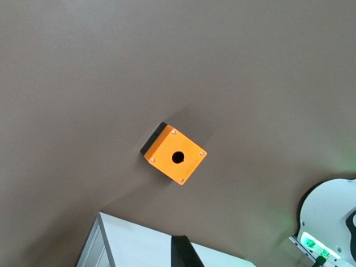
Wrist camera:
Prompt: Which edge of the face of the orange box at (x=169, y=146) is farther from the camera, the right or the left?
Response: Right.

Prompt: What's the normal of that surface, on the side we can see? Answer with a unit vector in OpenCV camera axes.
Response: (0.32, 0.20, -0.92)

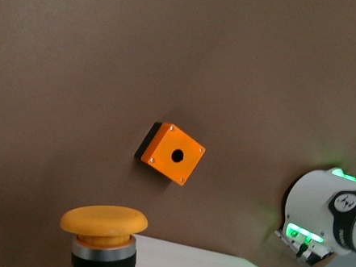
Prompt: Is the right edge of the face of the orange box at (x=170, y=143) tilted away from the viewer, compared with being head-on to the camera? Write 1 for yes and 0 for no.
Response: 1

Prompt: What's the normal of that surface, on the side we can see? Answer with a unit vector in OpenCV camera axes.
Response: (0.46, 0.10, -0.88)

